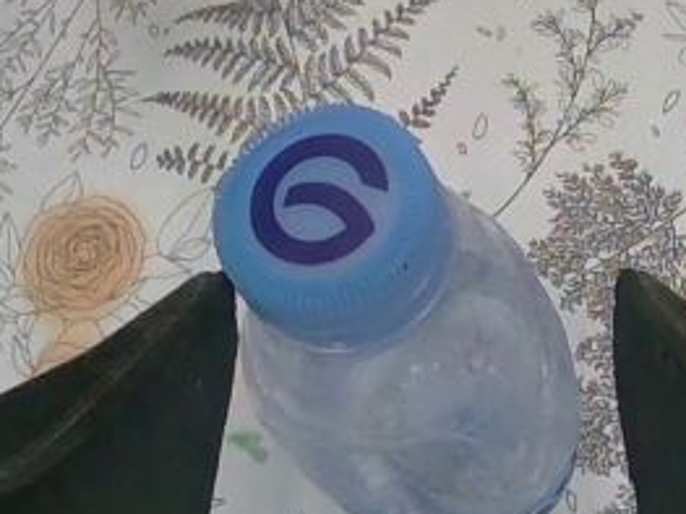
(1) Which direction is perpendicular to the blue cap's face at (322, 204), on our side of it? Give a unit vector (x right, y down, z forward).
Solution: (-0.24, -0.40, -0.89)
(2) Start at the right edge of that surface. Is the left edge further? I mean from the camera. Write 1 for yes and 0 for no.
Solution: 1
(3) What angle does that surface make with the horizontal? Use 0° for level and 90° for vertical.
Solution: 7 degrees.
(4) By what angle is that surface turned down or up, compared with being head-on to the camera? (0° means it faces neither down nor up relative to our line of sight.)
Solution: 27 degrees up.
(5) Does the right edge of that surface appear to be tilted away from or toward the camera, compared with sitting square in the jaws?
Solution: Toward the camera.
